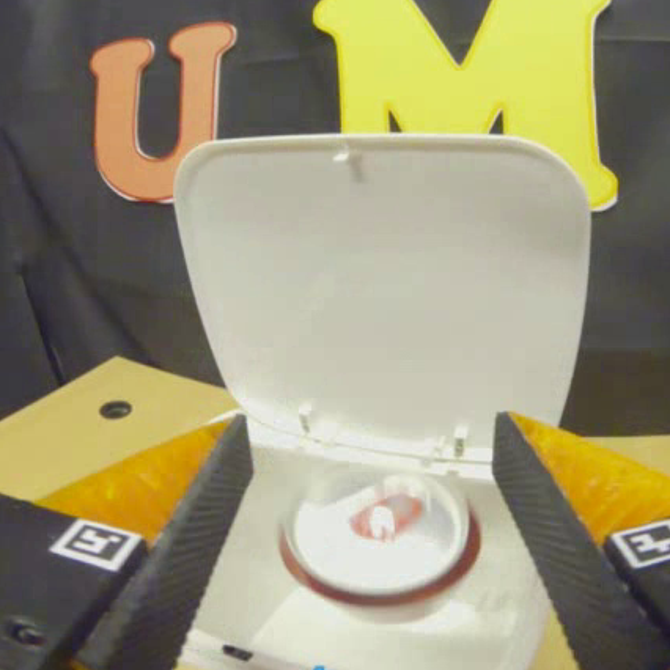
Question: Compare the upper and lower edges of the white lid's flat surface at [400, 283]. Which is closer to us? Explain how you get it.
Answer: Normal (right, down, forward): (-0.38, 0.54, -0.75)
Result: the upper edge

